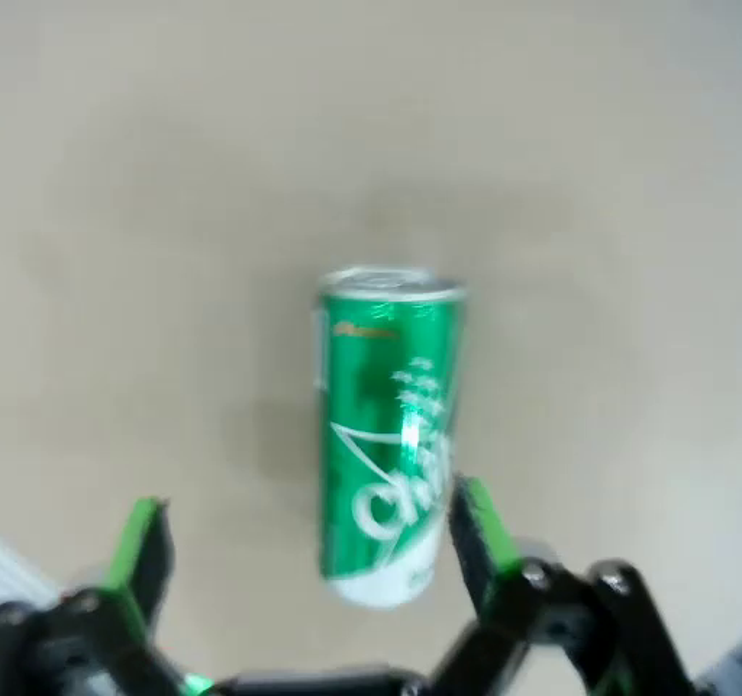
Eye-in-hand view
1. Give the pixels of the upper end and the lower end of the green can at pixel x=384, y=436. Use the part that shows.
x=381, y=266 and x=383, y=606
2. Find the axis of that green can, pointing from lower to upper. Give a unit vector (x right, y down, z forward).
(-0.03, -0.97, -0.26)
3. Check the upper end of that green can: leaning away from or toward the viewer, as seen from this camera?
toward
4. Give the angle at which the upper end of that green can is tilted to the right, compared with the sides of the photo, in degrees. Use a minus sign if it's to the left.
0
